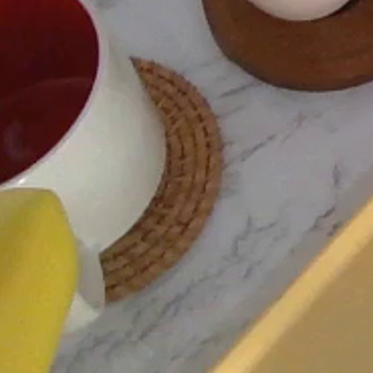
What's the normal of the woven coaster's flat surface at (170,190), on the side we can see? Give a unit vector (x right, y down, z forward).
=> (-0.22, -0.34, -0.91)
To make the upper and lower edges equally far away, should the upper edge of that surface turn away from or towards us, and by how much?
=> Turn it 21° towards us
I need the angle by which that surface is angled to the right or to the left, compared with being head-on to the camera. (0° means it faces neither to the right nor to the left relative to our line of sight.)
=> 15° to the left
